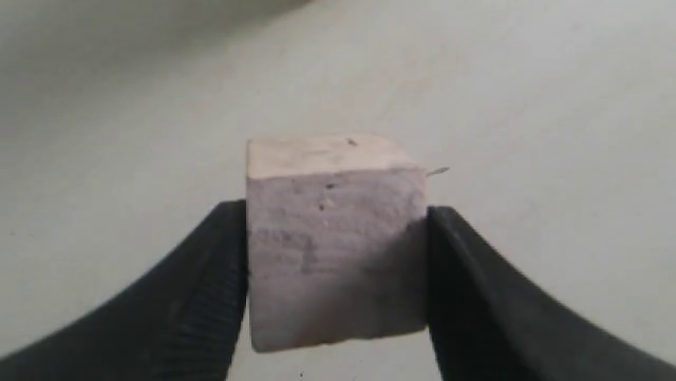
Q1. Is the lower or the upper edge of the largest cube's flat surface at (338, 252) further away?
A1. lower

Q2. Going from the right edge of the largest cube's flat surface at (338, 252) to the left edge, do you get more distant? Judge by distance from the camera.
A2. no

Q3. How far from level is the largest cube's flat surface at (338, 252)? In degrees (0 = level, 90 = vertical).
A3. 3°

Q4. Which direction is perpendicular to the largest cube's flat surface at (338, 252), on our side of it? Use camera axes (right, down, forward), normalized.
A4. x=0.14, y=0.23, z=-0.96

